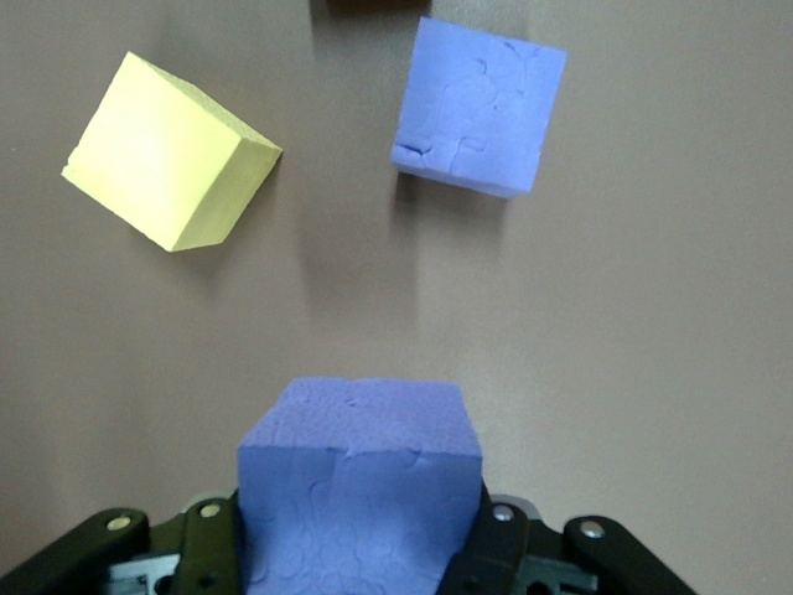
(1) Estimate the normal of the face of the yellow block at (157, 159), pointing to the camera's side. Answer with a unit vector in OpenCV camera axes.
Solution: [-0.06, 0.18, -0.98]
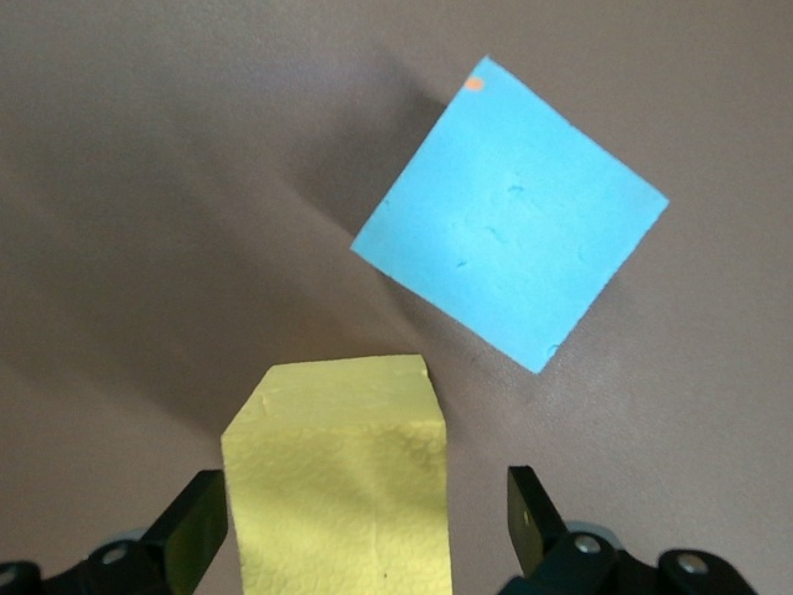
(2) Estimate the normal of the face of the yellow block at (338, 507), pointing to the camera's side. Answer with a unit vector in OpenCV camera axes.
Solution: [0.04, 0.13, -0.99]
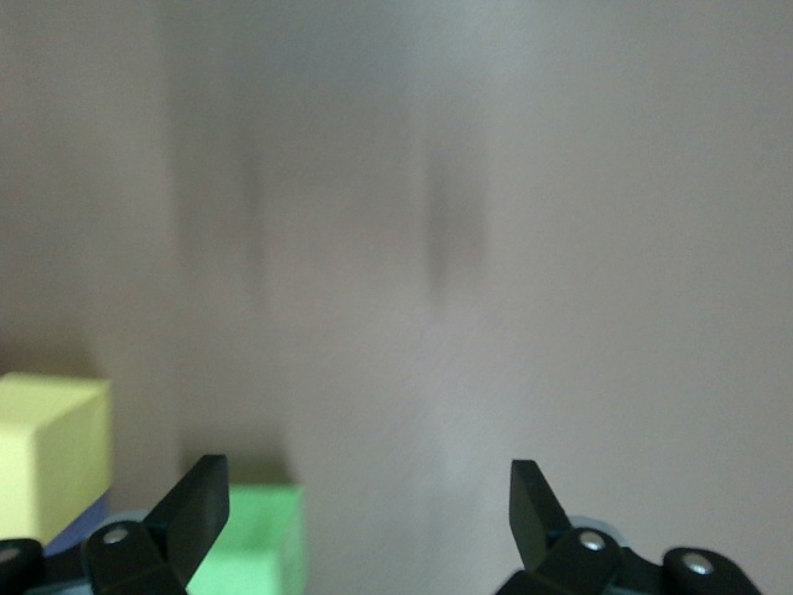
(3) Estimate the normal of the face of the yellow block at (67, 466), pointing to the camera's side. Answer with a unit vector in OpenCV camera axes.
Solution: [1.00, 0.08, -0.01]
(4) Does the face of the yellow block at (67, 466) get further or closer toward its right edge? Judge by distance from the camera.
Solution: further
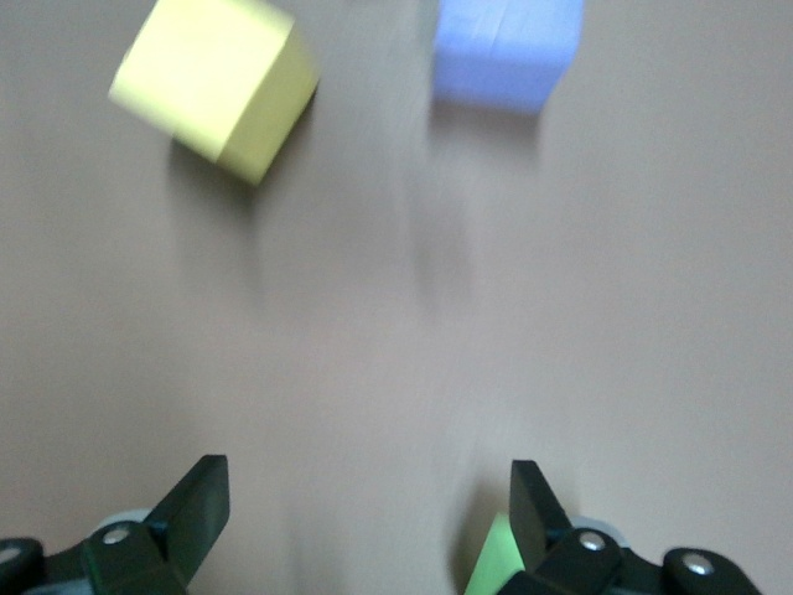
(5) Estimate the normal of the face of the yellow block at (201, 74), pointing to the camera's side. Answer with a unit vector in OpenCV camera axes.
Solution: [-0.04, 0.03, -1.00]
